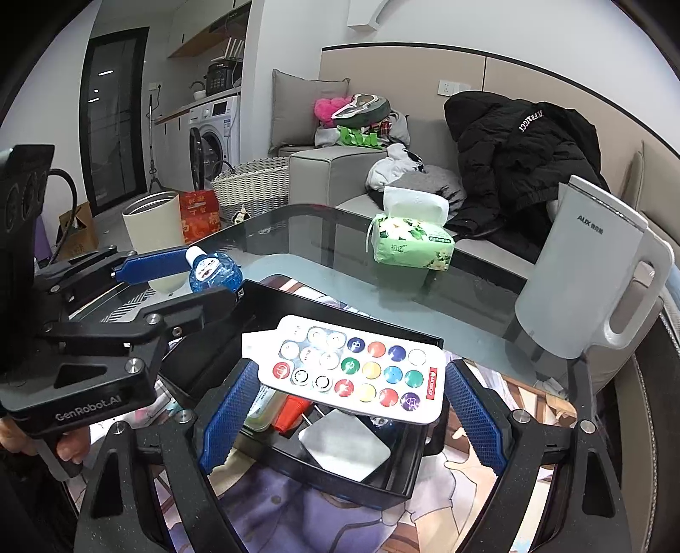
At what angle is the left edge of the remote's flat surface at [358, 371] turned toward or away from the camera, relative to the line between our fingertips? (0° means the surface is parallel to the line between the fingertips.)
away from the camera by 1 deg
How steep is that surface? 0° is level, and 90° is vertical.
18 deg
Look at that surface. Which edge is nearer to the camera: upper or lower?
the lower edge
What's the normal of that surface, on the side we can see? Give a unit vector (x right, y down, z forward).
(-0.04, -0.64, -0.77)
